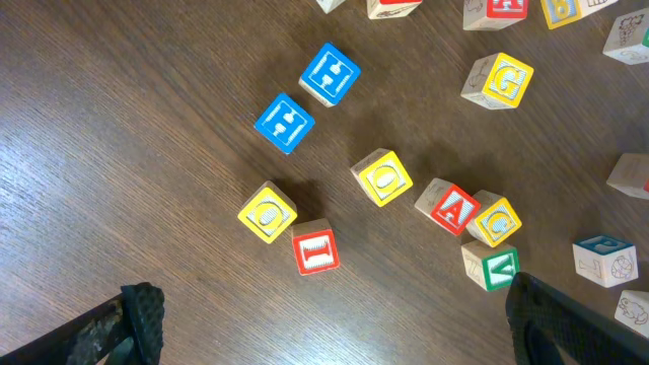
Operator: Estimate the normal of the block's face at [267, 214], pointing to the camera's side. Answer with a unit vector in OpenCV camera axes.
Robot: [0.12, 0.15, -0.98]
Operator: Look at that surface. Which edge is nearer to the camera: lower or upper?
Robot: The upper edge.
